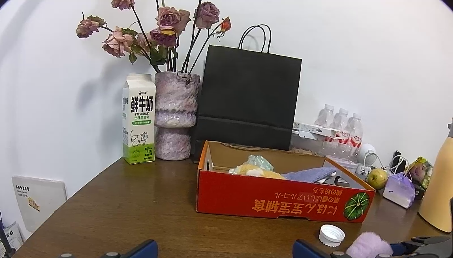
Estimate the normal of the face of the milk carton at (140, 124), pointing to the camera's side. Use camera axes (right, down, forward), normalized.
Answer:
[0.63, 0.16, -0.76]
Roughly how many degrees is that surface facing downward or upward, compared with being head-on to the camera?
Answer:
7° down
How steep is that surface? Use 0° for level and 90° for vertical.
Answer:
89°
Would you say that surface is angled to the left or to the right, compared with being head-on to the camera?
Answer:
right
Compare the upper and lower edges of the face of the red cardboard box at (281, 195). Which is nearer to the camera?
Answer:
upper
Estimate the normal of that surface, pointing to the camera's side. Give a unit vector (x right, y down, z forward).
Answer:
[0.03, 0.17, -0.98]
